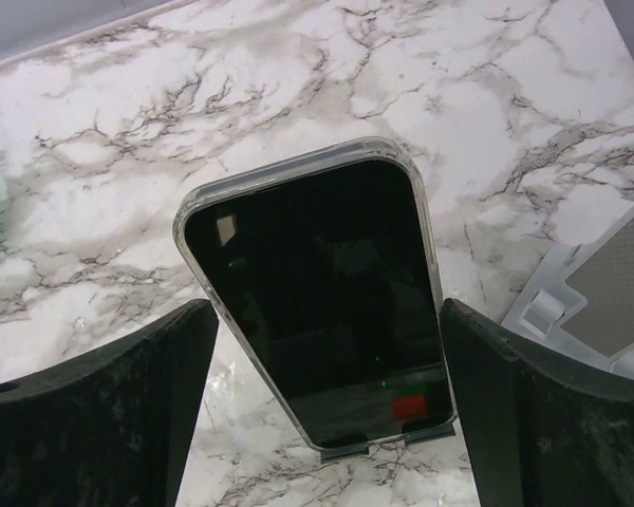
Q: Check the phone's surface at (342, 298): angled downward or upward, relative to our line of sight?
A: down
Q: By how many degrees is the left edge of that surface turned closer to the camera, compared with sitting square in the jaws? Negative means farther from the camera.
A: 5
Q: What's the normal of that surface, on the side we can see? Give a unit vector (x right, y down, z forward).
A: x=0.04, y=0.61, z=-0.79
